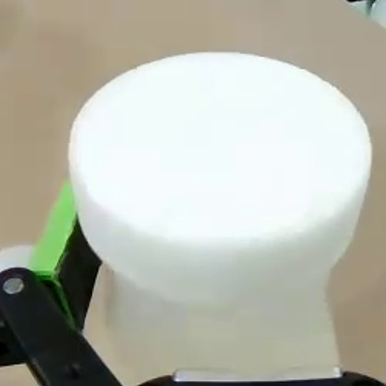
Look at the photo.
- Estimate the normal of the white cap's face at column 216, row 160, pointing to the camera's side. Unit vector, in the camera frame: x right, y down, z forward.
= x=0.04, y=-0.72, z=-0.70
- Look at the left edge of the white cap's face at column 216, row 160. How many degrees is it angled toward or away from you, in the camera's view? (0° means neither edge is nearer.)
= toward me by 6 degrees
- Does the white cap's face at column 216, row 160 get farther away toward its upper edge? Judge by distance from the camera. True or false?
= true
